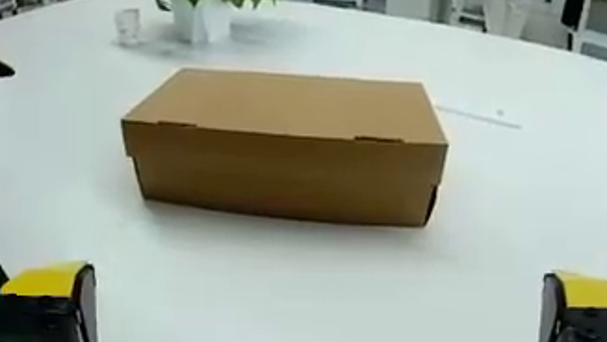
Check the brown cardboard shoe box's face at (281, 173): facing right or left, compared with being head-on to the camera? Left
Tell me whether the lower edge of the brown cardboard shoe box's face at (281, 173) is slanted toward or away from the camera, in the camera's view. Away
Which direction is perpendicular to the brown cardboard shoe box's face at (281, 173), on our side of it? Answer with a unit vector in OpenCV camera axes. [-0.13, 0.59, -0.80]
